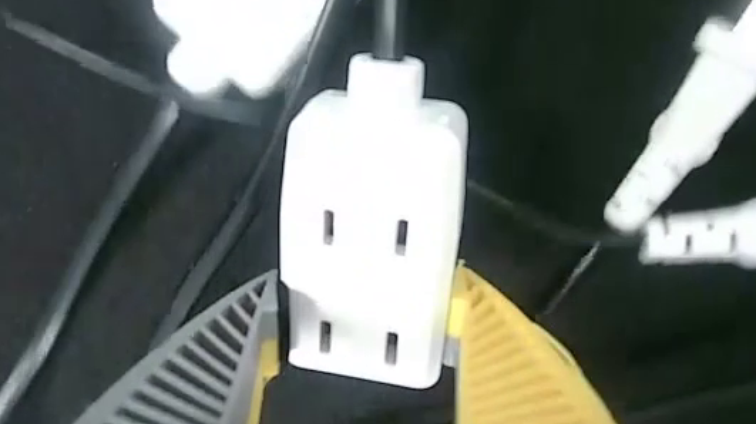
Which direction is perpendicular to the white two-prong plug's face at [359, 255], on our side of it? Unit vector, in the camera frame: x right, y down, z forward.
[-0.20, 0.37, -0.91]
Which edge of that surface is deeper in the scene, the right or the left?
the left edge
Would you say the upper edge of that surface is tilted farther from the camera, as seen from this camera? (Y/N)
N
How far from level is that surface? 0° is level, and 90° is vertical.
12 degrees
